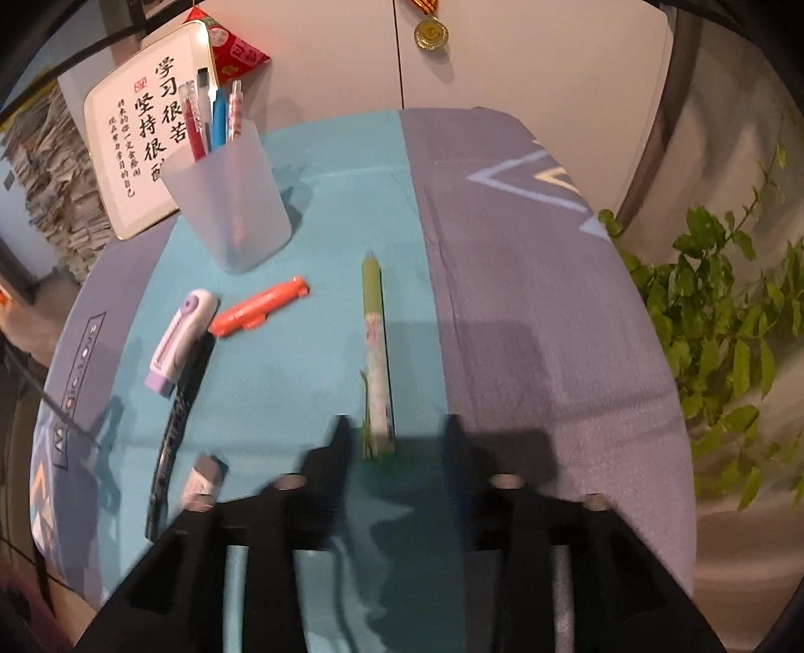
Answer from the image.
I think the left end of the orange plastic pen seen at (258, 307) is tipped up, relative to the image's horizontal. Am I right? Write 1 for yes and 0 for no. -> 0
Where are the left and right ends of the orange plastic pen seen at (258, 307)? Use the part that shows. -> (210, 334) and (306, 282)
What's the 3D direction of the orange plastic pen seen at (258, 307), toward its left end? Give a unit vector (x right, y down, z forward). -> [-0.87, 0.44, -0.22]
